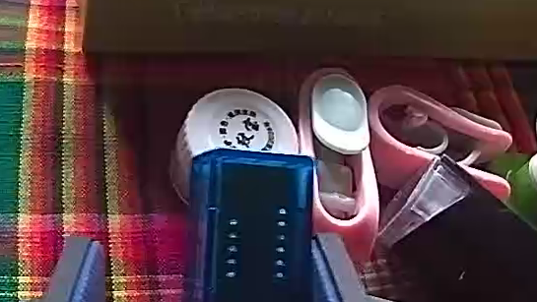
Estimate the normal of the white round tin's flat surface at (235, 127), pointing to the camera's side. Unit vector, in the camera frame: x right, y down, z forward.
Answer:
(0.29, -0.53, -0.80)
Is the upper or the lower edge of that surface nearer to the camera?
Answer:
Lower.
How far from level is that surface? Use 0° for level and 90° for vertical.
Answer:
1°.
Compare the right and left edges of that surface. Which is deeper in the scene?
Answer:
Right.
